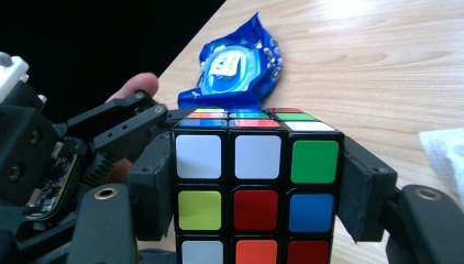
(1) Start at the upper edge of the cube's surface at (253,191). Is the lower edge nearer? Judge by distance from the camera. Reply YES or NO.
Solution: NO
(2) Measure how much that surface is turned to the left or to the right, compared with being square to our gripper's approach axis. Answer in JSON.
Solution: {"direction": "right", "degrees": 2}
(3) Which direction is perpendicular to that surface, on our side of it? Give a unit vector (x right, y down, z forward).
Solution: (0.04, 0.18, -0.98)
